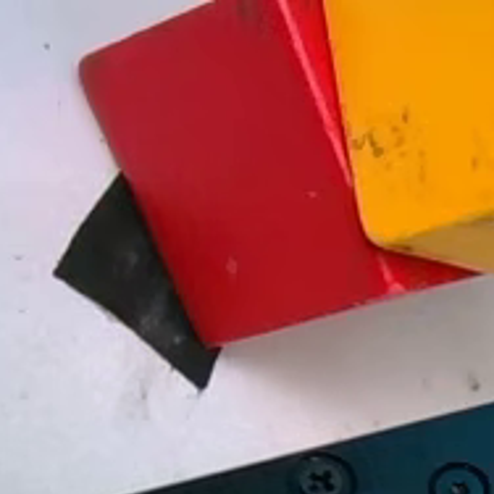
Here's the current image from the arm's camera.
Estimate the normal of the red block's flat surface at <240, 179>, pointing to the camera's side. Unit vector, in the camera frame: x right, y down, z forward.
(-0.70, 0.15, -0.70)
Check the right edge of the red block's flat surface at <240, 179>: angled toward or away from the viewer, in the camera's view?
Toward.
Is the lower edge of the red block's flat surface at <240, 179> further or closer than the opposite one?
Further.
